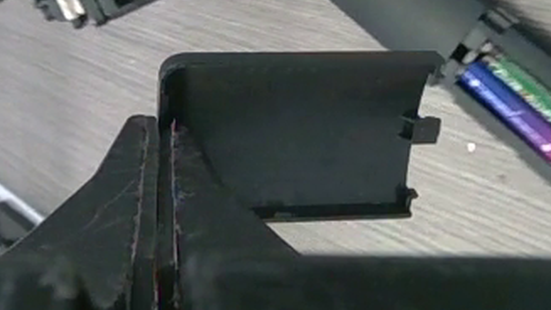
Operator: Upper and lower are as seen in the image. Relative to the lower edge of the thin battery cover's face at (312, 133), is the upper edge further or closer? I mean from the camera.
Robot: closer
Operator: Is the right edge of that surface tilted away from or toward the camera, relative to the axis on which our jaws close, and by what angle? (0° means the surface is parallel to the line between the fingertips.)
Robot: away from the camera by 3 deg
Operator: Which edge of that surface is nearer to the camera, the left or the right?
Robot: the left edge
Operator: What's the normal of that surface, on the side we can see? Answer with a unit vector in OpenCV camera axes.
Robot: [0.17, 0.51, -0.85]
